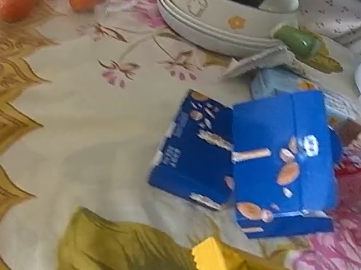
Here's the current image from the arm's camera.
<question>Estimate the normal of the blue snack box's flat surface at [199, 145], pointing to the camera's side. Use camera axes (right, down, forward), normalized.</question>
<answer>(0.34, -0.61, -0.72)</answer>
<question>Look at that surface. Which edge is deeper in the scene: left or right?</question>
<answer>Right</answer>
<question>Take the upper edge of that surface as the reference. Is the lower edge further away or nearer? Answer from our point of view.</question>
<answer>Nearer</answer>
